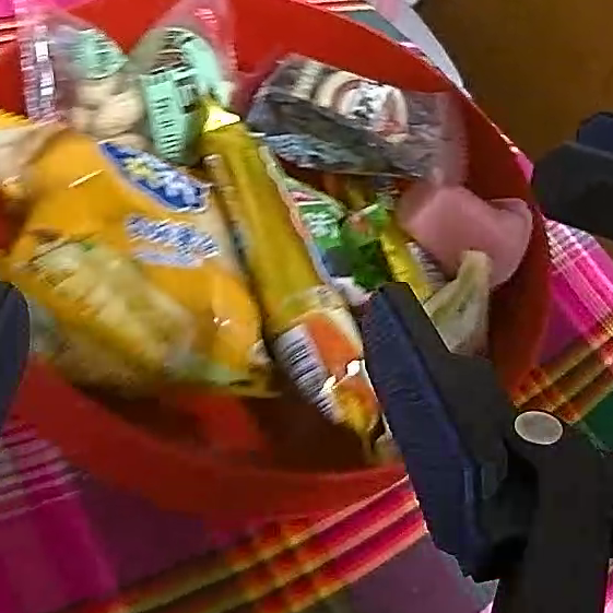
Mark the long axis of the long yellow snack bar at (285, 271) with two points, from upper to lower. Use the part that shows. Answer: (211, 97) and (357, 445)
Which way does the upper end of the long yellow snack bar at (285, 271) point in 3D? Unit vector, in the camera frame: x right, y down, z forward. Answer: [-0.37, -0.86, 0.34]
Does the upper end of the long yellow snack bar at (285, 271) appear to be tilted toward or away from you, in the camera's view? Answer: away
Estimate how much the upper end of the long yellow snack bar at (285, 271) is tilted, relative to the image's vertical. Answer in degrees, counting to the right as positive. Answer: -23
